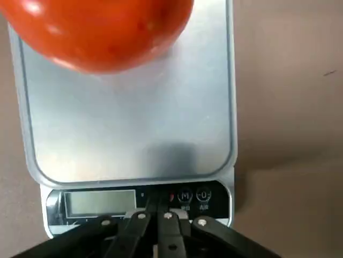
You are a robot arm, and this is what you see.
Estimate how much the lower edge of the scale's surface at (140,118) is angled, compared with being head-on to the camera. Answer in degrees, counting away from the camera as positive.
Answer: 1
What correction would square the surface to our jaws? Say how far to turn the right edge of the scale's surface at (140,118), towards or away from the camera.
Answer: turn it 3° towards the camera
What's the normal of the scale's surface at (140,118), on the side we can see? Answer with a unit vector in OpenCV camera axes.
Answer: (0.03, 0.07, -1.00)
